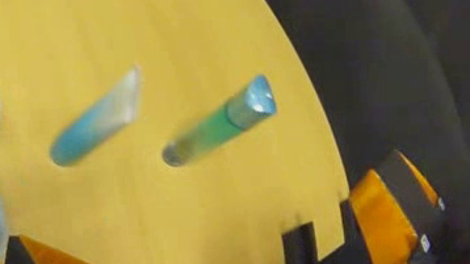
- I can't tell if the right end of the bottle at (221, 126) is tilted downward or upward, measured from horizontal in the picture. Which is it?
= Up.
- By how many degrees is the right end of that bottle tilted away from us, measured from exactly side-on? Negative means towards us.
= -42
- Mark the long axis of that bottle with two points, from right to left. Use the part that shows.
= (274, 88) and (164, 160)
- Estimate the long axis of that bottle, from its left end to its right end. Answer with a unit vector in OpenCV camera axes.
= [0.66, -0.40, -0.64]
